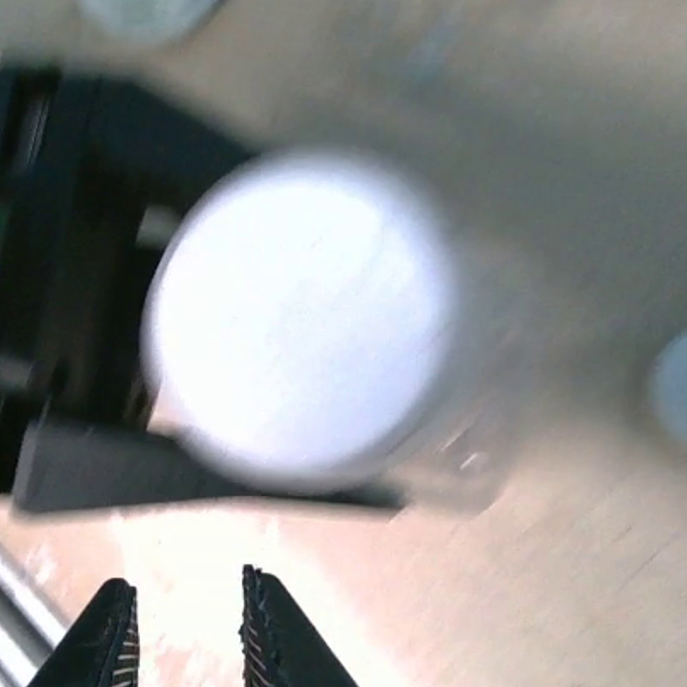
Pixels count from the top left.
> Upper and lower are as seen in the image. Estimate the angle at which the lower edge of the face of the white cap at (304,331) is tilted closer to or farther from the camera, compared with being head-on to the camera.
5° closer
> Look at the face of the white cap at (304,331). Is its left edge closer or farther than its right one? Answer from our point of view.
Farther
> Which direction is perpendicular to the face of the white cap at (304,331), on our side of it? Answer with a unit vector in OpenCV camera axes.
x=-0.19, y=-0.08, z=-0.98
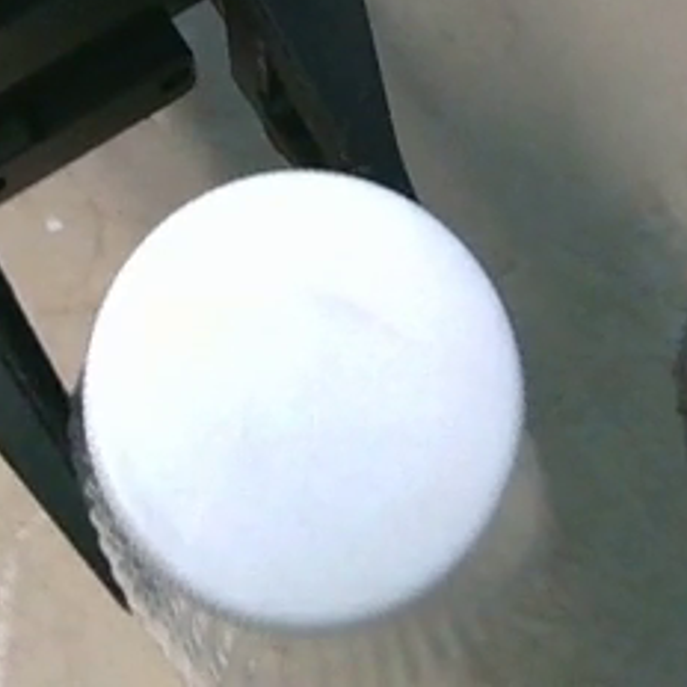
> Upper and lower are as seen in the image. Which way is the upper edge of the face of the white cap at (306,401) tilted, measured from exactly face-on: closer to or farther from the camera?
Farther
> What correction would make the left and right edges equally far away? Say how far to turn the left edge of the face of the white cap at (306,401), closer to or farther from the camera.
Turn it 1° farther from the camera
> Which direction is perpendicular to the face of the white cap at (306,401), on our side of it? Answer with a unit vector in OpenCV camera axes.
x=0.05, y=-0.18, z=-0.98
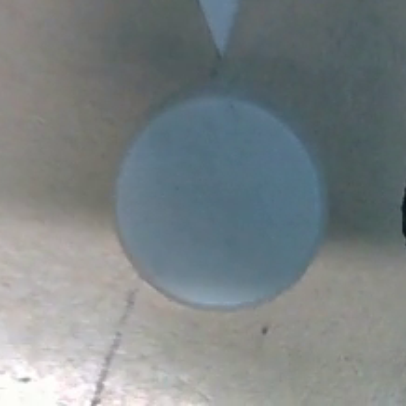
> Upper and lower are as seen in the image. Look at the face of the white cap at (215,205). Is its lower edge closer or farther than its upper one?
Farther
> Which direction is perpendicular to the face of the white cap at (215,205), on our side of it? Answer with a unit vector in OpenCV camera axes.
x=-0.03, y=0.19, z=-0.98
